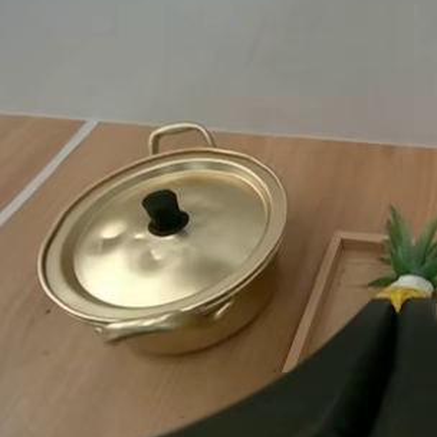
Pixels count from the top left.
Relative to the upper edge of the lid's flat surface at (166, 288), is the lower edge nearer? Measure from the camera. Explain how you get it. Normal (right, down, forward): (-0.27, -0.68, -0.68)
Result: Yes.
